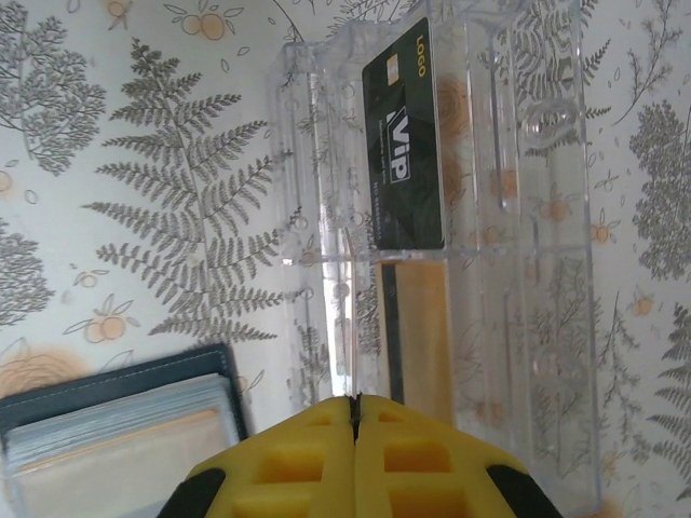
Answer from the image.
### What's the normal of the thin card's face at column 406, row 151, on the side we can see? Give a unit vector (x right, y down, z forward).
[-0.90, 0.09, -0.43]

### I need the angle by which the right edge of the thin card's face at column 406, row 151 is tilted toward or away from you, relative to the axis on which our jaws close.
Toward by 64°

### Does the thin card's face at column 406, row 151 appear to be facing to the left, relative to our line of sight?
Yes

